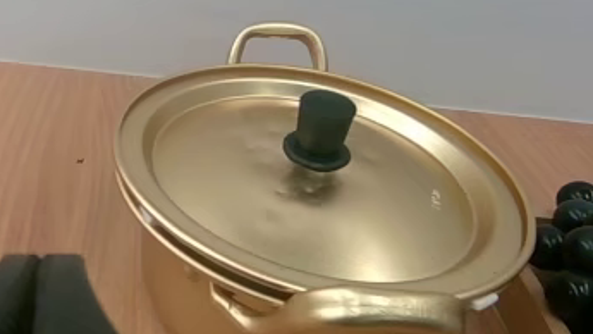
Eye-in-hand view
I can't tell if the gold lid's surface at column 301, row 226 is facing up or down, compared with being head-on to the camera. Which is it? Up.
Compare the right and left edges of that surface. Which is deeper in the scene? Right.
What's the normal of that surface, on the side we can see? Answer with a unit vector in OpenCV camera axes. [0.23, -0.81, -0.53]
